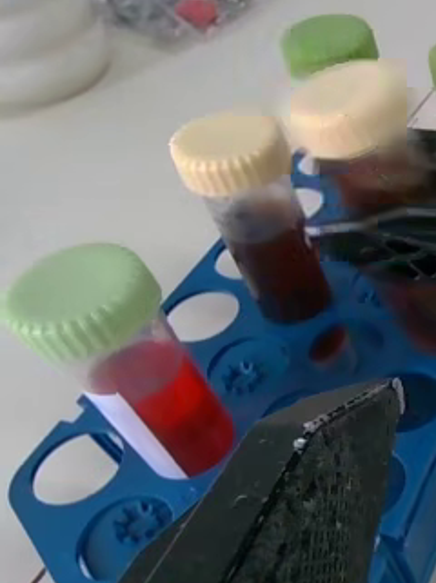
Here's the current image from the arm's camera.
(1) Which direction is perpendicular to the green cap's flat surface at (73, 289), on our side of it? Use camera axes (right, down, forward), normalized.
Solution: [-0.26, -0.69, -0.67]
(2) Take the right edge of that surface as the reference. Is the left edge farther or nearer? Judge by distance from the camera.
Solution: Farther
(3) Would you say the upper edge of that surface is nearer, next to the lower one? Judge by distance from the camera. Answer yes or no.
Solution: No
